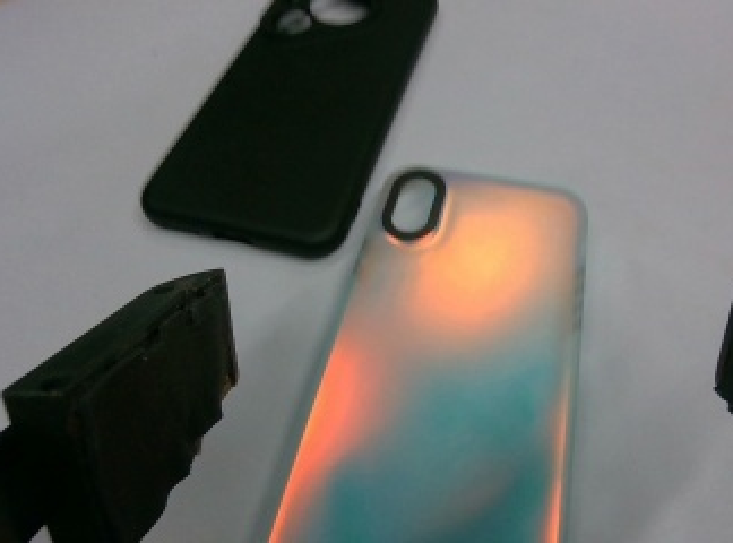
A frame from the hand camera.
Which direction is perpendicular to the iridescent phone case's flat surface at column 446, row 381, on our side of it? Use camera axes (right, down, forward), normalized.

x=-0.09, y=-0.49, z=-0.87

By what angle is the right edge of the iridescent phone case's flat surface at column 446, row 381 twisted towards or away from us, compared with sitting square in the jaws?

1° away

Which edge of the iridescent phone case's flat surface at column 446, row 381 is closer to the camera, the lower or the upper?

lower

